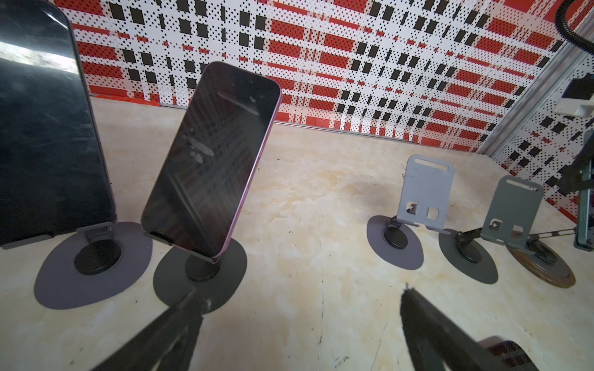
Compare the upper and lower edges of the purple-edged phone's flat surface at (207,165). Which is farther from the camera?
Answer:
Upper
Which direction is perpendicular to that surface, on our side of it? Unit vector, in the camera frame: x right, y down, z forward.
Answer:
(-0.02, -0.12, -0.99)
